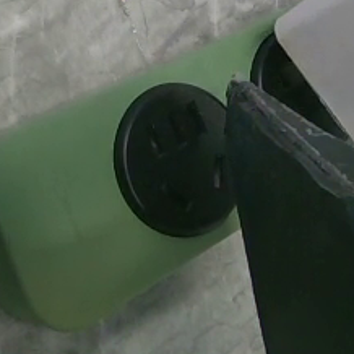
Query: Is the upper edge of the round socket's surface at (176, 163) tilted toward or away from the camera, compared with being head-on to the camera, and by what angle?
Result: Away by 4°.
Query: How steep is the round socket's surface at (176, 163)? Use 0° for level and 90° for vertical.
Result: 2°.
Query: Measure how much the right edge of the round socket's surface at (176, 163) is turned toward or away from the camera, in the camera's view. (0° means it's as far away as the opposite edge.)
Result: Away by 34°.
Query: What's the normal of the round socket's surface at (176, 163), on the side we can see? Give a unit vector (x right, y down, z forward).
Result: (0.56, -0.05, -0.83)
